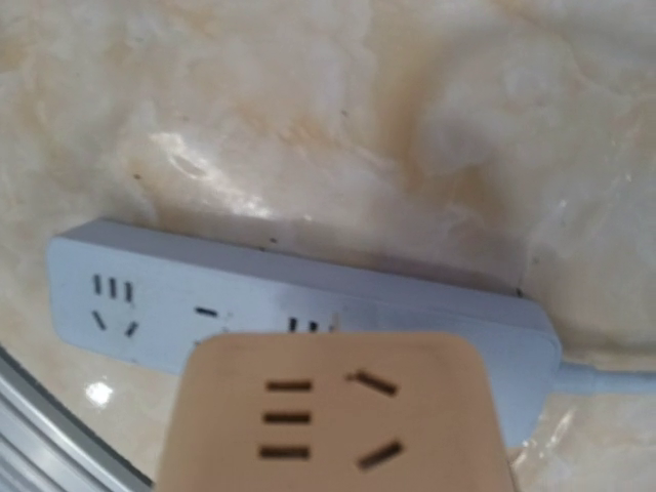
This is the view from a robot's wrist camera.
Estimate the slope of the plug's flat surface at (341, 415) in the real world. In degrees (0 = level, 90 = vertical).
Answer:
73 degrees.
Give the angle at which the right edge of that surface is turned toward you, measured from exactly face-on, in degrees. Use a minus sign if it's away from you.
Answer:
-1
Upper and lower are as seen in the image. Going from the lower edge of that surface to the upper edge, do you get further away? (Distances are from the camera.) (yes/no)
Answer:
Yes.
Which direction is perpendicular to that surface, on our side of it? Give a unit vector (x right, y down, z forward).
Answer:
(-0.01, -0.80, -0.60)
